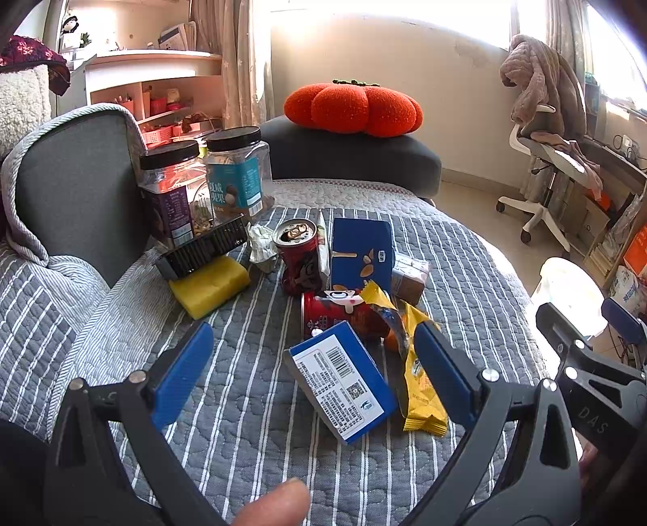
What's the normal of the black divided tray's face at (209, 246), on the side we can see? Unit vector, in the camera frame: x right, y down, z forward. x=0.78, y=0.13, z=-0.61
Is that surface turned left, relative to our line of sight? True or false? false
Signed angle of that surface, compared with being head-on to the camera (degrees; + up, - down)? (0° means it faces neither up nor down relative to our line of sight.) -5
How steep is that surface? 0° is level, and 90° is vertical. 70°
